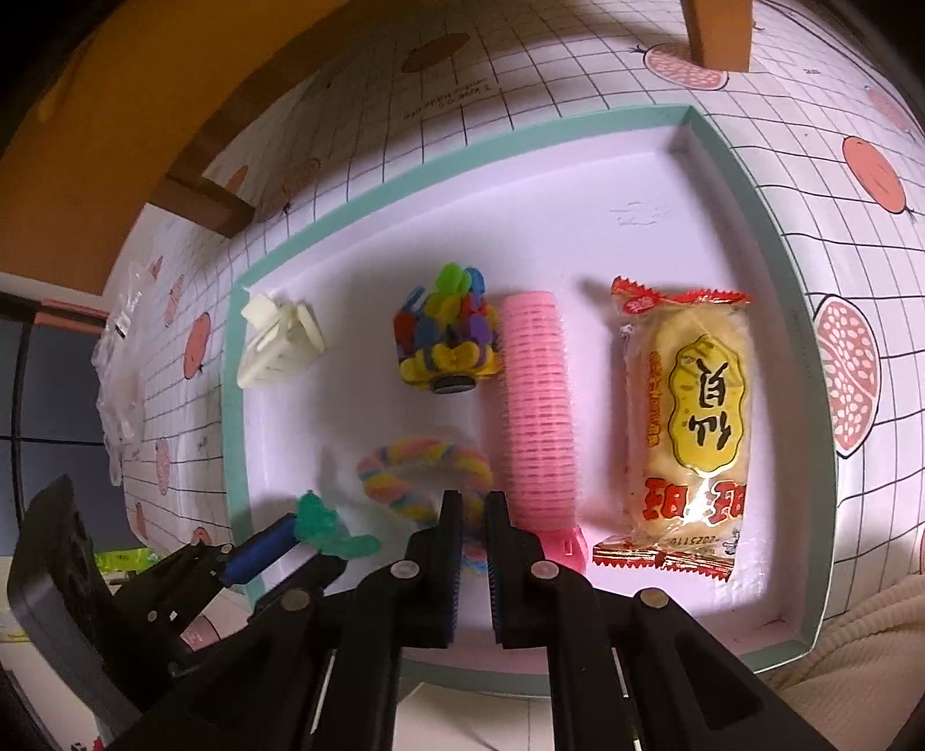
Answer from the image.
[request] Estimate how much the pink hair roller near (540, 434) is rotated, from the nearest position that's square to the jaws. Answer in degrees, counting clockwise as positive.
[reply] -6
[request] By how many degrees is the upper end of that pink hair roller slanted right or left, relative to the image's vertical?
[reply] 6° left
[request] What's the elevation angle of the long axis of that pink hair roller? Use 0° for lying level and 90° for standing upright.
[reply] 1°
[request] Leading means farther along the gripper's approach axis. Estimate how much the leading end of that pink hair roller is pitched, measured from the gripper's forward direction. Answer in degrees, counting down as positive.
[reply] -66
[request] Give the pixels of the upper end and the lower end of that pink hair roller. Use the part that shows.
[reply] (522, 293) and (551, 576)
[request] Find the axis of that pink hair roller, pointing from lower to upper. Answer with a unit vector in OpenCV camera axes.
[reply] (-0.08, -0.97, 0.24)
